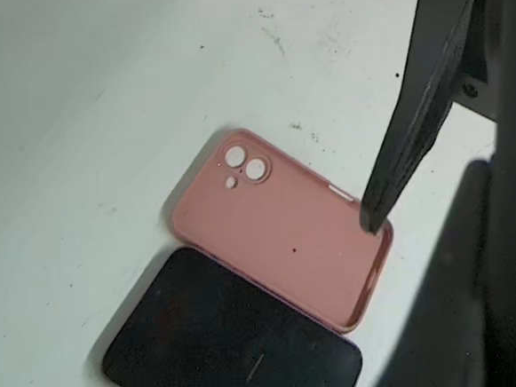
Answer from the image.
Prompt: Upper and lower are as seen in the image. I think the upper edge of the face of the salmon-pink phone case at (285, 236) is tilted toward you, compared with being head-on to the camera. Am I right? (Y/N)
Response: N

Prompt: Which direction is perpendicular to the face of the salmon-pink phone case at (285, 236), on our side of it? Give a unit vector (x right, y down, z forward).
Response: [0.21, -0.33, -0.92]

